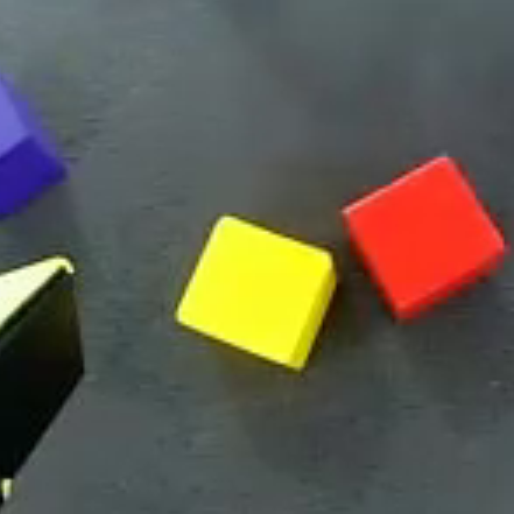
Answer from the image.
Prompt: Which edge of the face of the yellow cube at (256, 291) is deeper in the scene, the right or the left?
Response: Left.

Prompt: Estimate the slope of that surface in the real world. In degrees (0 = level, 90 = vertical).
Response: 1 degree.

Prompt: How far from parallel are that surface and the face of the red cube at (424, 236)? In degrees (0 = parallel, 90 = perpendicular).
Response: 1 degree.

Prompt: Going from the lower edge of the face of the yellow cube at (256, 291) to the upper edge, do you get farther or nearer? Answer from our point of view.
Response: Farther.

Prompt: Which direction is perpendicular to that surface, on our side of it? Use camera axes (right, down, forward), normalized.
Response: [-0.17, -0.20, -0.96]

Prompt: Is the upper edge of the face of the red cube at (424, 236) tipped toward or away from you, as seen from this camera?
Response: Away.

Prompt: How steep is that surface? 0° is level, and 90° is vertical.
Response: 2 degrees.

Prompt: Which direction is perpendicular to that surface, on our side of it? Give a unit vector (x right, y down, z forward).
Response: [-0.18, -0.19, -0.96]

